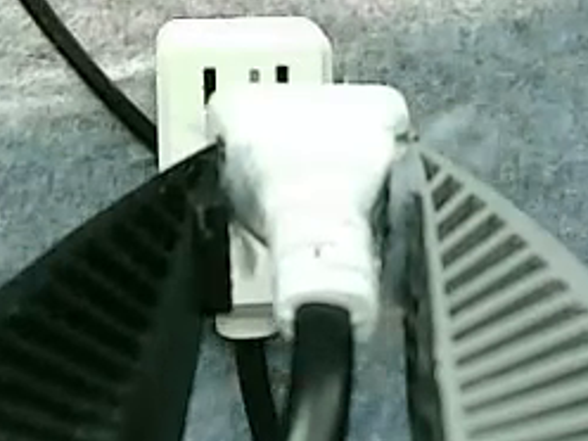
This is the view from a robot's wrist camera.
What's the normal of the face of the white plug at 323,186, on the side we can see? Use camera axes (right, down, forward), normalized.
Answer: [-0.02, -0.66, -0.75]
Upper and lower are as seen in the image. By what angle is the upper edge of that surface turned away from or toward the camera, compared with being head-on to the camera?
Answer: 43° away from the camera
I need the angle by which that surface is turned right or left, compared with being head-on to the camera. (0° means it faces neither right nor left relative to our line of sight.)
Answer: 0°
